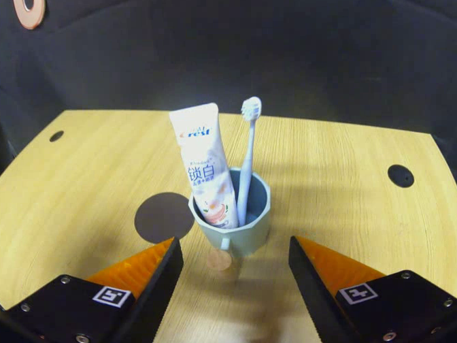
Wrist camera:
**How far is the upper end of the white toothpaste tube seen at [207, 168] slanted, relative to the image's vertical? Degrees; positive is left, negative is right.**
14

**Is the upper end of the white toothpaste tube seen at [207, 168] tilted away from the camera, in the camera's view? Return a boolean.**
false

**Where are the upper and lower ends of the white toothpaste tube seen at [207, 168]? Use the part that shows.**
[192, 106] and [223, 230]

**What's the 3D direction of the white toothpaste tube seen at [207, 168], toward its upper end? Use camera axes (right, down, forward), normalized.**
[-0.17, -0.90, -0.41]

